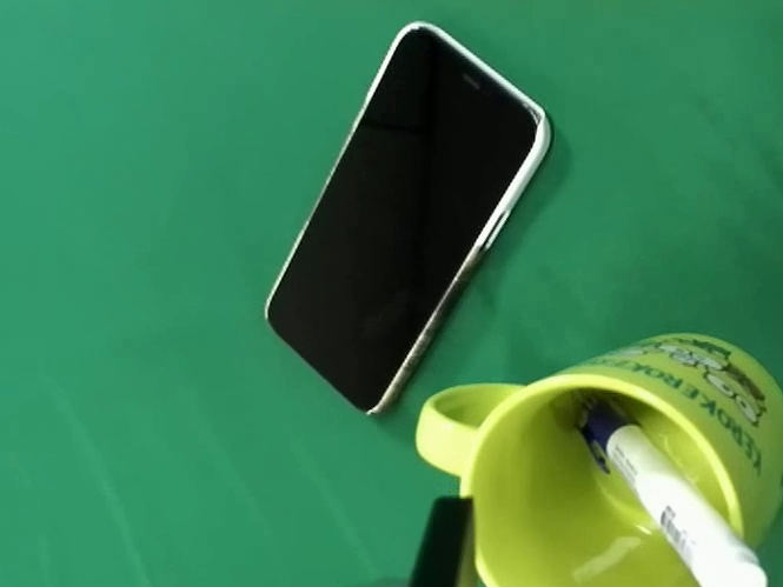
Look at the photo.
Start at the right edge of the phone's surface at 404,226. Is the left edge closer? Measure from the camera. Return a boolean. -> false
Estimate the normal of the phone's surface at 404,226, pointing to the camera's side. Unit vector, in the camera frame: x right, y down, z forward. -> x=-0.57, y=0.09, z=-0.82
